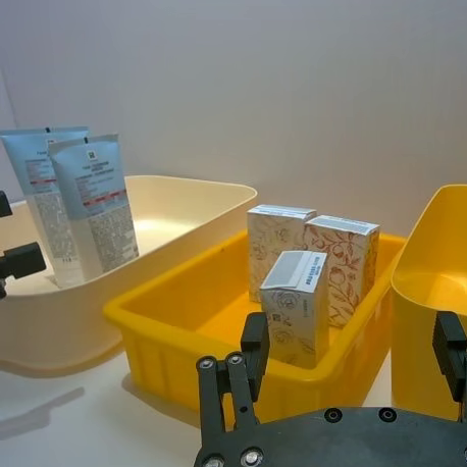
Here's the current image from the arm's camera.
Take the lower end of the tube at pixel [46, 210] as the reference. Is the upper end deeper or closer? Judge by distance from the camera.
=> closer
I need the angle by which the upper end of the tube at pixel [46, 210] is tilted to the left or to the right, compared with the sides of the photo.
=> left by 18°
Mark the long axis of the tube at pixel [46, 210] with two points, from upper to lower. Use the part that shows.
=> [19, 128] and [71, 285]
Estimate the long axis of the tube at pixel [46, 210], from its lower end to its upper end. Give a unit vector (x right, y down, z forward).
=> [-0.16, -0.95, -0.27]
